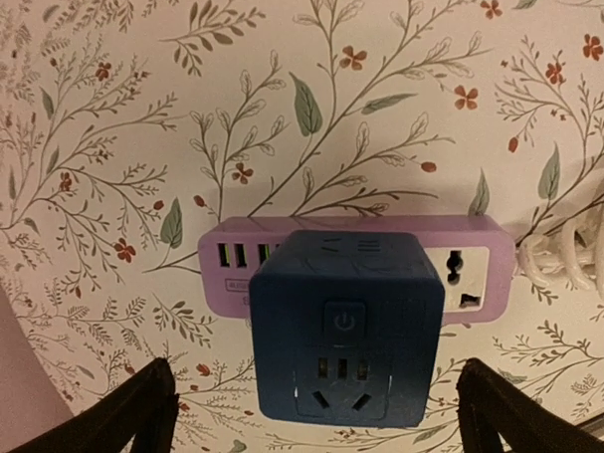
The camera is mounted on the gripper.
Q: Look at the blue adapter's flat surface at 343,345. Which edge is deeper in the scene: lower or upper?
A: the lower edge
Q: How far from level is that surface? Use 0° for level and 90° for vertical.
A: 4 deg
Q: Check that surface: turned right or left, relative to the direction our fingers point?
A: left
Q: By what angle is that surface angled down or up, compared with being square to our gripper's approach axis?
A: up by 16 deg
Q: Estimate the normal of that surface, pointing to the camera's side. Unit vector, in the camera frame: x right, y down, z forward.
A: [-0.18, 0.20, -0.96]
